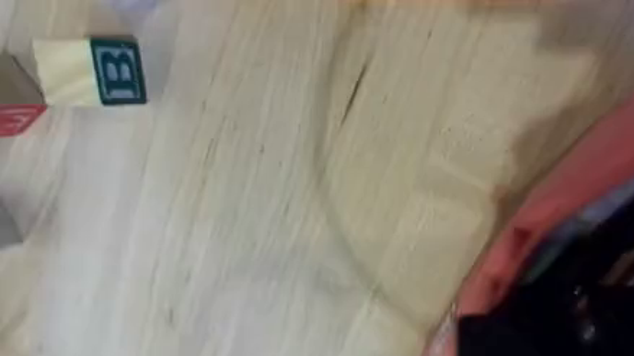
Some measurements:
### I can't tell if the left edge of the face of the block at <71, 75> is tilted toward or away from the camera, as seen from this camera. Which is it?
Away

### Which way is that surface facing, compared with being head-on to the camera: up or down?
Down

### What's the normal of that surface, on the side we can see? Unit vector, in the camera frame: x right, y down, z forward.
(-0.44, 0.22, -0.87)

